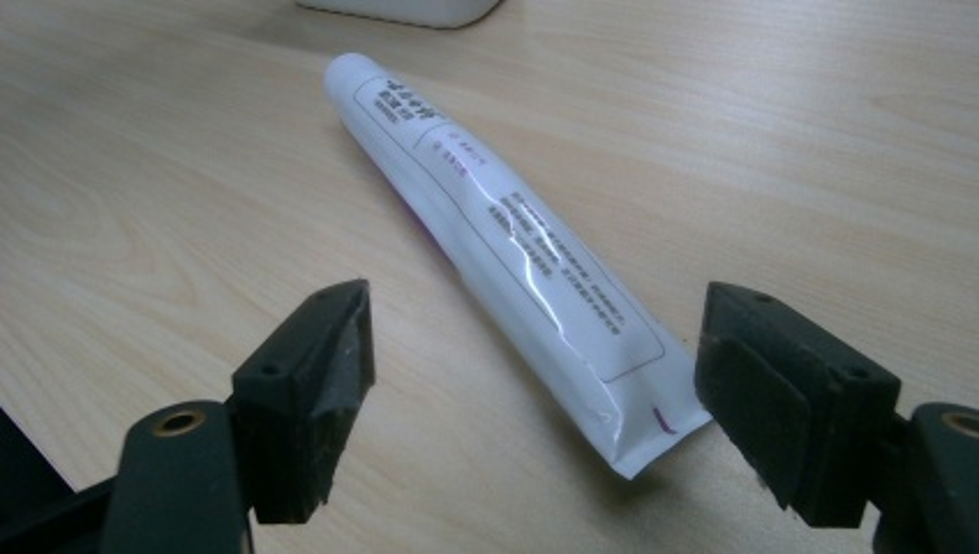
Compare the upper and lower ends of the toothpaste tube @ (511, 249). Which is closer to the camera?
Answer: Lower
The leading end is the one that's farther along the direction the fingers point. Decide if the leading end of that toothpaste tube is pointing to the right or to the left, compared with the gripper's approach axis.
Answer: Left
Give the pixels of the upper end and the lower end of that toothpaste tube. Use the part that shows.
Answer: (339, 56) and (681, 440)
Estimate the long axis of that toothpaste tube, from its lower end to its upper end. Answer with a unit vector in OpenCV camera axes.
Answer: [-0.55, -0.67, 0.51]
